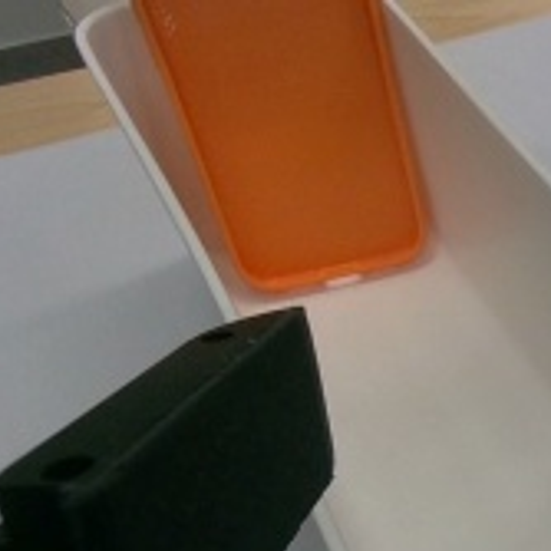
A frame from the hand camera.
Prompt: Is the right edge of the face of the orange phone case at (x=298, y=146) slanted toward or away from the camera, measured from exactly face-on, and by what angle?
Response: 0°

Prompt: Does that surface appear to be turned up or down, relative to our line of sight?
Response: down

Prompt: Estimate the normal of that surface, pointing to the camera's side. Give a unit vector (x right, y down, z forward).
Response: (-0.01, 0.33, -0.94)

